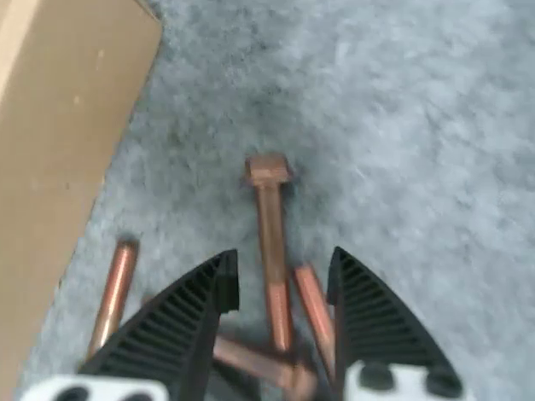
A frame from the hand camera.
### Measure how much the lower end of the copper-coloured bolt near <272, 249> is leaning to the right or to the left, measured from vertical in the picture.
6° to the right

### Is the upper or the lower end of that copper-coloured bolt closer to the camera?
the upper end

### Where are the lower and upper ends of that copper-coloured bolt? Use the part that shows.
<283, 351> and <263, 154>

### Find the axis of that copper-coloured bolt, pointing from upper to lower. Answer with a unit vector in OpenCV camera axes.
x=0.10, y=0.99, z=0.11

